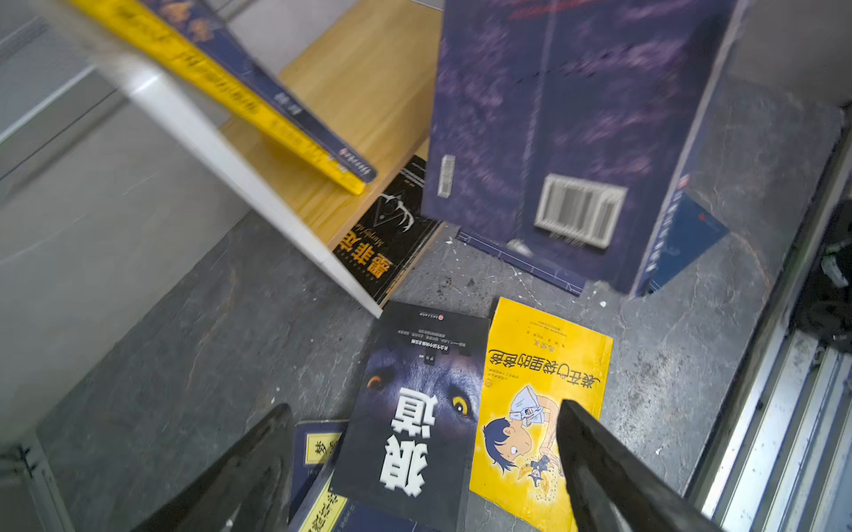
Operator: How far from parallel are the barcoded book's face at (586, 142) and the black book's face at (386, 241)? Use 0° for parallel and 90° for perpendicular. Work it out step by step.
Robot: Normal (right, down, forward): x=-0.79, y=0.16, z=-0.59
Other normal: x=-0.11, y=-0.35, z=-0.93
Result: 54°.
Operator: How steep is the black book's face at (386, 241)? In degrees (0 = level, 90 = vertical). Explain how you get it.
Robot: Normal (right, down, forward): x=-0.11, y=-0.35, z=-0.93
Up: x=-0.13, y=-0.36, z=-0.92
Result: 1°.
